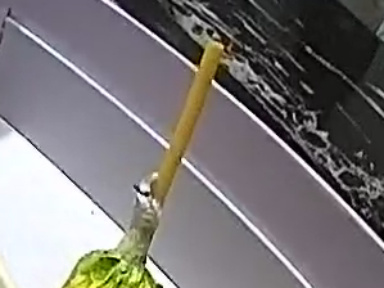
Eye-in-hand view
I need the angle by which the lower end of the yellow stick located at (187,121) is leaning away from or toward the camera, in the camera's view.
away by 13°

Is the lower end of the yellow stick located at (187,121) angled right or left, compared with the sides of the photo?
left

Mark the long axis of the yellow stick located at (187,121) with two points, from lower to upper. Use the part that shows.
(154,201) and (217,40)

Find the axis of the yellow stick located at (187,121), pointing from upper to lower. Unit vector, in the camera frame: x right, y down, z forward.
(-0.41, 0.88, 0.25)

